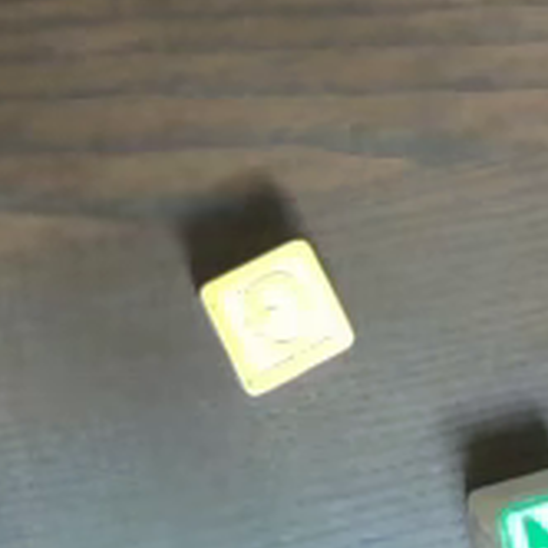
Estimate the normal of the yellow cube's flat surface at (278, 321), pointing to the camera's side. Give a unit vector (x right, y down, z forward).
x=0.09, y=-0.05, z=-0.99
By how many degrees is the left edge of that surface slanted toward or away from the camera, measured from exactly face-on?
5 degrees toward the camera
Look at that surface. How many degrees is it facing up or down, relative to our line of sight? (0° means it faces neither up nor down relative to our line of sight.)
1 degree up
